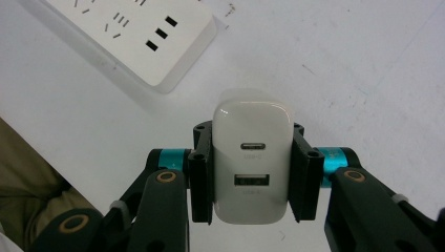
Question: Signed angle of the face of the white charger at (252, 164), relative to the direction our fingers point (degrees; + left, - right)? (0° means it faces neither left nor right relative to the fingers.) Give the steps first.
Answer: Normal (right, down, forward): x=0.00, y=0.23, z=-0.97
Fingers: x=-0.01, y=-0.31, z=0.95
Result: 1

